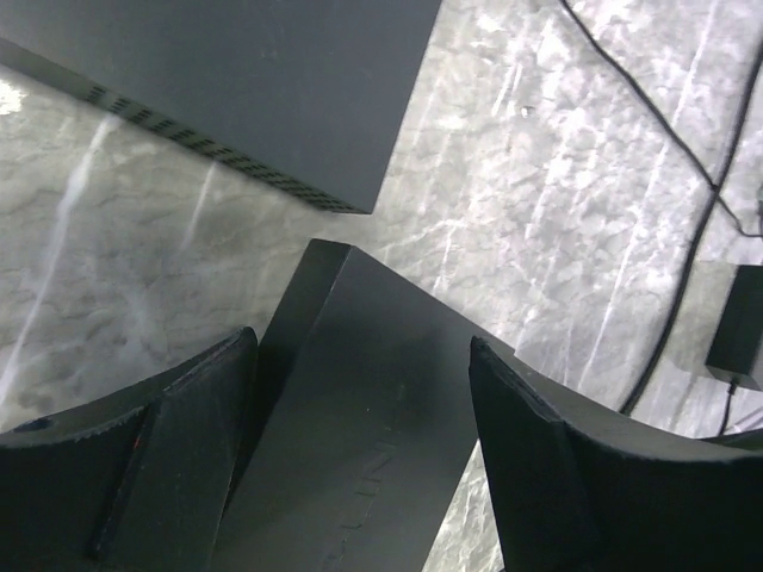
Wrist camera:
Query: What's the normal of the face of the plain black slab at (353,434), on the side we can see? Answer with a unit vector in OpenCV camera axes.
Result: (0.61, 0.18, -0.77)
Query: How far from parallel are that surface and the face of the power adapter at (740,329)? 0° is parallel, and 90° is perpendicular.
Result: 85 deg
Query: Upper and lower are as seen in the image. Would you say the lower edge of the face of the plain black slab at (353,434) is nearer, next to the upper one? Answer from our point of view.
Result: nope
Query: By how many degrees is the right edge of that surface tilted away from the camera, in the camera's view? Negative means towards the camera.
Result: 38
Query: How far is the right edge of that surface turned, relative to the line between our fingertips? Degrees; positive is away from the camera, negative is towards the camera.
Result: 38
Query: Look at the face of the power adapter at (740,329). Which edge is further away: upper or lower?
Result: upper
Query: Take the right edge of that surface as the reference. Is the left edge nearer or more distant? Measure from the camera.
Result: more distant
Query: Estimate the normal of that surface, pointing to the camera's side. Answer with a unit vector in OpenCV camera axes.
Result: (-0.75, -0.36, -0.56)
